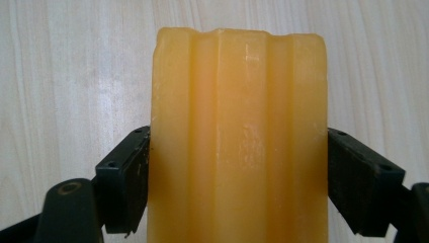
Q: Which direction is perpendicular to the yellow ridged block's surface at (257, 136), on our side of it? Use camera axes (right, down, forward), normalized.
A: x=0.10, y=-0.07, z=-0.99
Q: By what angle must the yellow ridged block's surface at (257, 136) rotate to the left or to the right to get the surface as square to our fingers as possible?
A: turn it 6° to the left
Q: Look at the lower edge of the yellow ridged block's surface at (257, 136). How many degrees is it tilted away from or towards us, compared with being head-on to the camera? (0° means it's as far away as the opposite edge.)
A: 0°
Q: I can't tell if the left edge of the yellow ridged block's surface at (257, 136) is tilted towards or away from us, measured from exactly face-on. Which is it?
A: towards us
